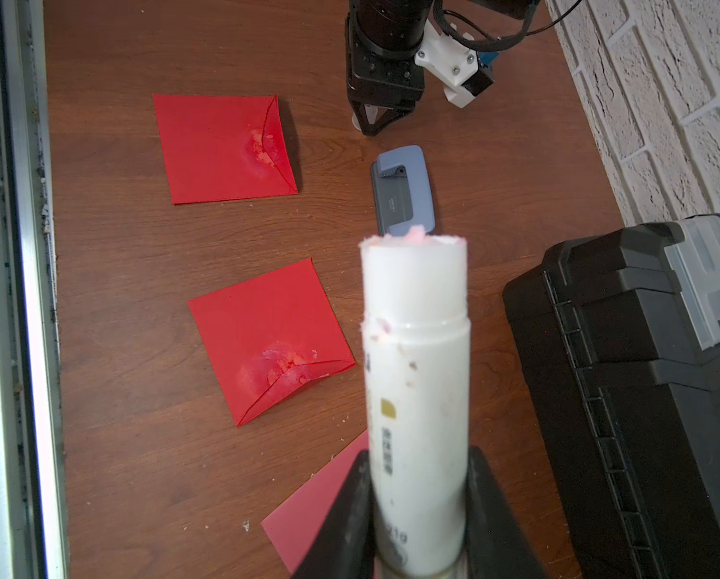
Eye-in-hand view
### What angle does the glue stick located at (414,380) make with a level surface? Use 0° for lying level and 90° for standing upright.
23 degrees

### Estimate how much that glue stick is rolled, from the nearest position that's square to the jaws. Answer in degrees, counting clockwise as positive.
-2

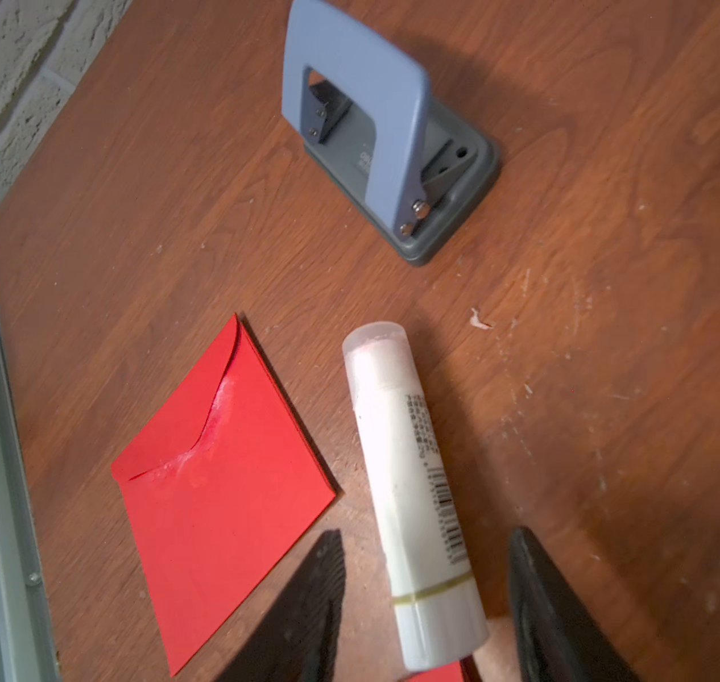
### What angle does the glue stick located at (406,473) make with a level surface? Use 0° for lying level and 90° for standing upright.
3 degrees

